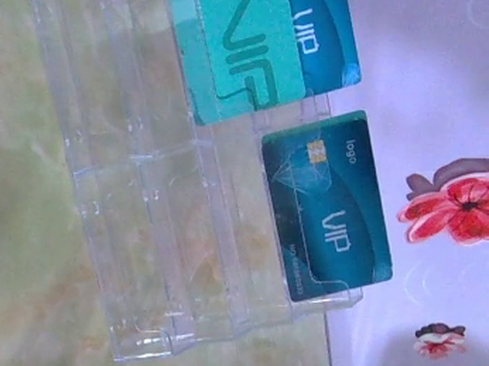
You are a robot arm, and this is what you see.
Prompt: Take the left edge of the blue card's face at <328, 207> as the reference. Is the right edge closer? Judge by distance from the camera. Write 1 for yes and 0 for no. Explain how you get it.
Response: Normal (right, down, forward): x=0.26, y=-0.11, z=-0.96
Result: 0

